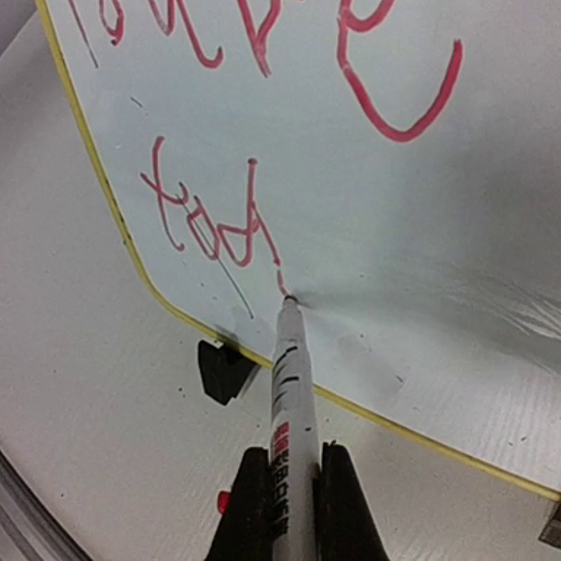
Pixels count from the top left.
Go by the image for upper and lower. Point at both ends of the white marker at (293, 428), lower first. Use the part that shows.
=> (295, 560) and (290, 297)
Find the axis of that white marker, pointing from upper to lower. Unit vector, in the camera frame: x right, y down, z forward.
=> (-0.01, 0.40, -0.92)
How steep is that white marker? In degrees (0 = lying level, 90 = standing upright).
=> 44 degrees
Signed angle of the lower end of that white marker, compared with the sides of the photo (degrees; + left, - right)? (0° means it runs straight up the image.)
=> -1
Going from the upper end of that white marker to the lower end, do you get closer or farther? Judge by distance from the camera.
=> closer
